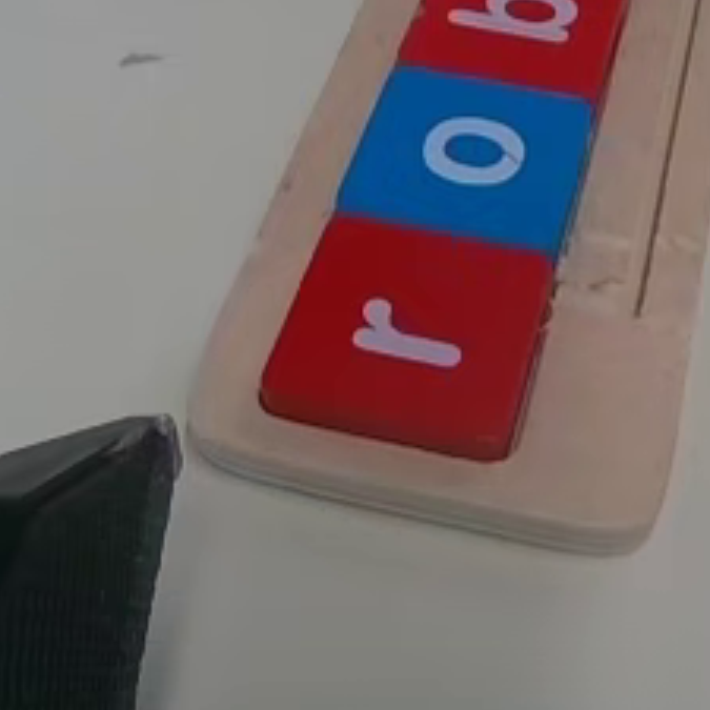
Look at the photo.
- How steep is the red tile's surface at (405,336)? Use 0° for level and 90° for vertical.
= 2°
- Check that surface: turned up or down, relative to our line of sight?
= Up
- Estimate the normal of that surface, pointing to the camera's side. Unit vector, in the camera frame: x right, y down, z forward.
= [-0.06, -0.55, -0.83]
